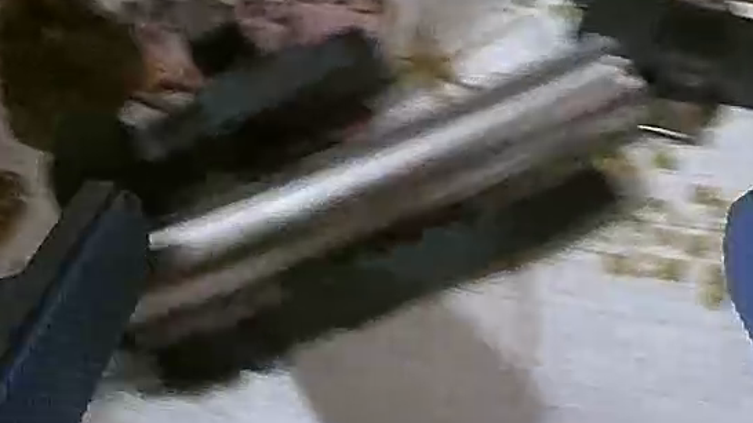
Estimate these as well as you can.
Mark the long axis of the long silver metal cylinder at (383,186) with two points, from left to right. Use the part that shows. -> (119,286) and (642,72)
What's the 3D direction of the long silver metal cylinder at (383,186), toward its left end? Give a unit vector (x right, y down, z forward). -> (-0.92, 0.39, -0.04)
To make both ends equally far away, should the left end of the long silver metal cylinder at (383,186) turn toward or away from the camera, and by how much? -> Turn it 4 degrees away from the camera
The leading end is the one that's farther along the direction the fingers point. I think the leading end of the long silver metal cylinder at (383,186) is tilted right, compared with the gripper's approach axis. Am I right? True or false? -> True
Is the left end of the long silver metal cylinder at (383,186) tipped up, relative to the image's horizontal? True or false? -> False
